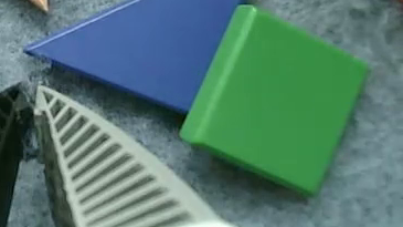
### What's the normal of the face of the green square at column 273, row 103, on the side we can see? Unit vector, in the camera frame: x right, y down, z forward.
[0.42, 0.18, -0.89]

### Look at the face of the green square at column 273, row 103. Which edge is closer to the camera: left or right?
The left edge.

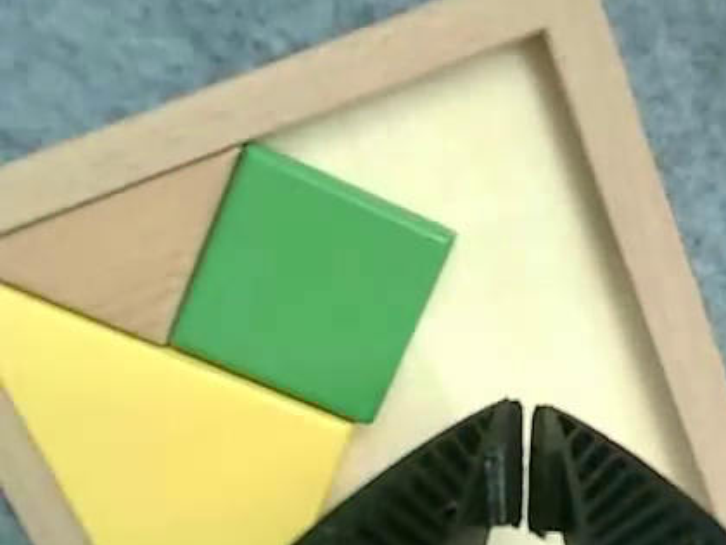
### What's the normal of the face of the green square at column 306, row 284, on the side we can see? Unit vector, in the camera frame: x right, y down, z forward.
[-0.20, 0.17, -0.96]

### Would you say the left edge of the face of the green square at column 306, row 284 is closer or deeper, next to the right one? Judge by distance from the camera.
Deeper.

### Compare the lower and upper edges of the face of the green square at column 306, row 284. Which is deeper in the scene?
The lower edge.

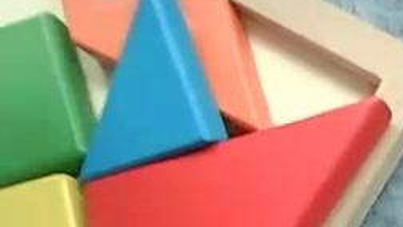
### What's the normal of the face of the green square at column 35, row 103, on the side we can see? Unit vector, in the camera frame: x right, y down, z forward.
[-0.37, -0.37, -0.85]

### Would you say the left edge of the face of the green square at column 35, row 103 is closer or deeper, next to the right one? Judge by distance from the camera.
Deeper.

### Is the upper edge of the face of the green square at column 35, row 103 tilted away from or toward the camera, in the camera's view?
Away from the camera.

